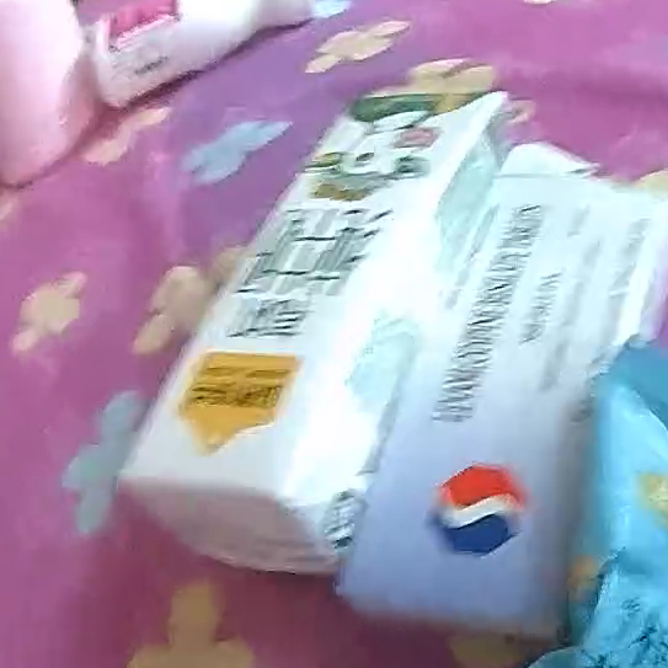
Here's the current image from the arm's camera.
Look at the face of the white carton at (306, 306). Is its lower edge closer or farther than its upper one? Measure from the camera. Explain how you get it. Normal (right, down, forward): x=-0.34, y=-0.64, z=-0.69
Result: Closer
